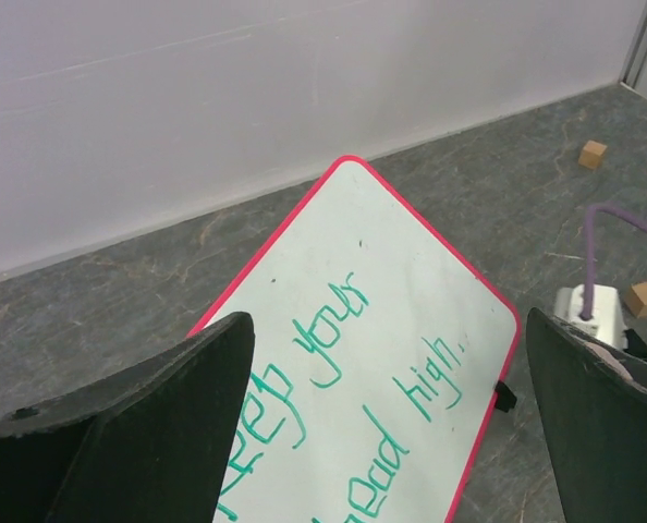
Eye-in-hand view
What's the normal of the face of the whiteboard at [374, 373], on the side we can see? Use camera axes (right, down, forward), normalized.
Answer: (0.44, -0.28, -0.85)
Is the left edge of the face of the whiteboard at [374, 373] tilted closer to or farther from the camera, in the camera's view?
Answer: Closer to the camera
